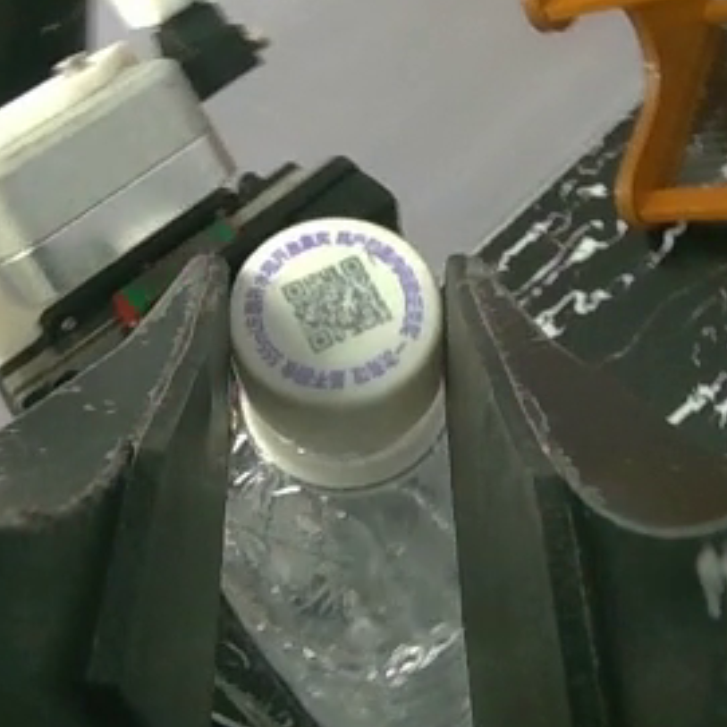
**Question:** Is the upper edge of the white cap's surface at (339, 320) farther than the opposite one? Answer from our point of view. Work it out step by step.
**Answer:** Normal (right, down, forward): [0.03, -0.39, -0.92]
Result: Yes.

